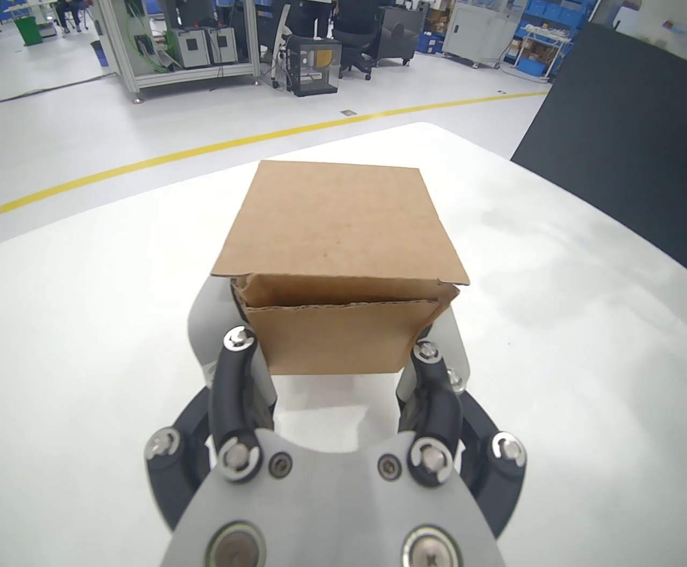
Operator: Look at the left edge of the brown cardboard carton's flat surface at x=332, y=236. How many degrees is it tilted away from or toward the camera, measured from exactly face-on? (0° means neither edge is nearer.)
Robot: toward by 4°
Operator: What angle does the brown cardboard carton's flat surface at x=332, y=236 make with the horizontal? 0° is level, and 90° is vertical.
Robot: 3°
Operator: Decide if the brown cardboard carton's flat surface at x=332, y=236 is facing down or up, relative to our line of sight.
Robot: up
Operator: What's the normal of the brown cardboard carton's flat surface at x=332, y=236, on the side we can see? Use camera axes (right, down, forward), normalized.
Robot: [0.07, -0.65, -0.76]
